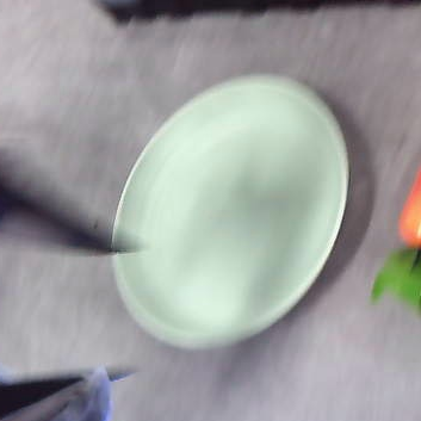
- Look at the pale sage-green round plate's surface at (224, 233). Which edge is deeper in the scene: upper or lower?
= Upper.
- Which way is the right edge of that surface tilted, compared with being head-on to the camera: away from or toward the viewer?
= Toward.
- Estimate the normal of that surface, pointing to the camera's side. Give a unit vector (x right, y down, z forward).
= (-0.57, -0.38, -0.73)
